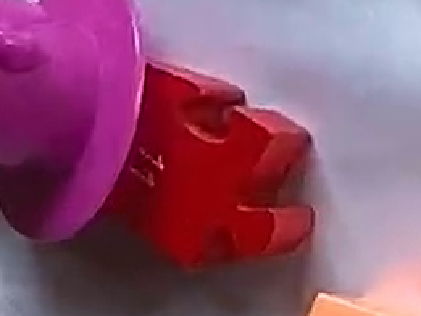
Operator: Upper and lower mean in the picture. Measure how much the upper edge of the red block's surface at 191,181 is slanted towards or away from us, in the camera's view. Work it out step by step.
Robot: Normal (right, down, forward): x=-0.46, y=0.04, z=-0.89
Result: Towards us by 4°.
